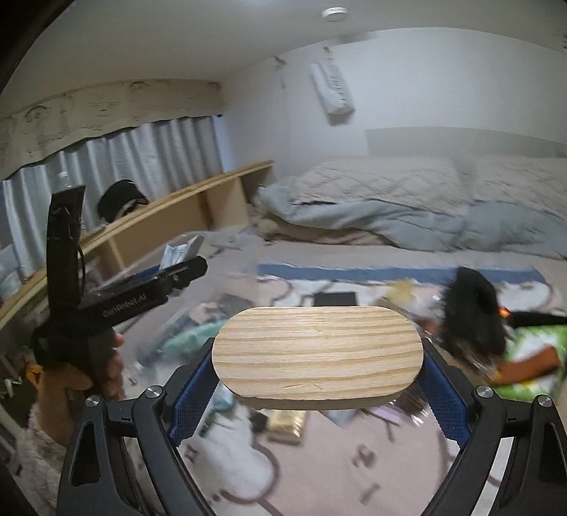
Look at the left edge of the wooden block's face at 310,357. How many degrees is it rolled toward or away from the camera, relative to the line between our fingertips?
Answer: 0 deg
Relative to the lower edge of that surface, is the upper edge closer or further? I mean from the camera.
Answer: further
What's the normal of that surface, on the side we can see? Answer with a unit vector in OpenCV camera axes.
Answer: (-0.10, -0.74, -0.67)
